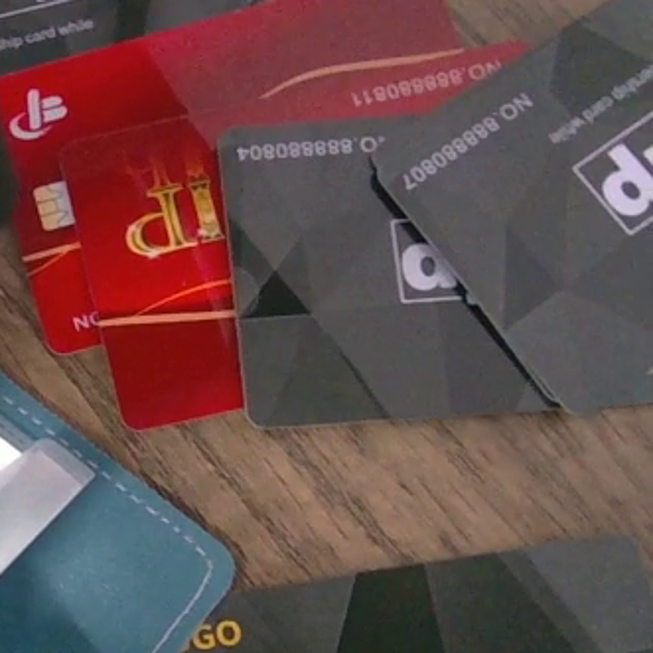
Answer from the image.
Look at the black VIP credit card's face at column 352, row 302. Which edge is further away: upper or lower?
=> the upper edge
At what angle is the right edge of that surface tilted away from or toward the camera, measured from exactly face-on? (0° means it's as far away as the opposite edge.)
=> 21° away from the camera
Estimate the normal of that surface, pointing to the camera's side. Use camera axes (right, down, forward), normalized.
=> (0.32, -0.31, -0.90)
